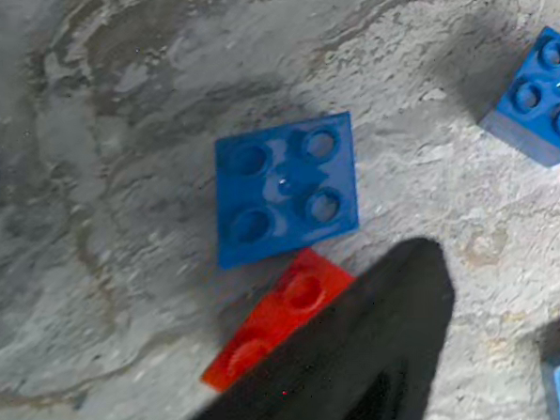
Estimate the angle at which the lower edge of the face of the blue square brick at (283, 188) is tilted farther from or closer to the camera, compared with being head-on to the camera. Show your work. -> Normal (right, down, forward): x=-0.09, y=-0.07, z=-0.99
Result: Closer by 5 deg
